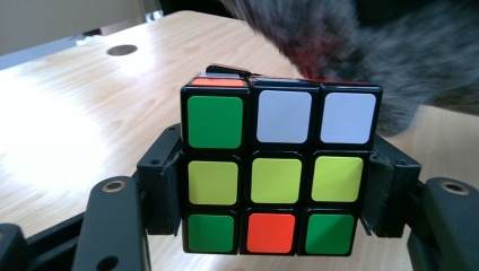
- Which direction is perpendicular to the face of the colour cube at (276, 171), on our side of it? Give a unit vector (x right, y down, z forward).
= (-0.03, 0.23, -0.97)
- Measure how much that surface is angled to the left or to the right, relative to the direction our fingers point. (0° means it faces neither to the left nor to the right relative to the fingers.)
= to the left by 2°
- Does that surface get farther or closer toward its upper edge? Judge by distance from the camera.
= closer
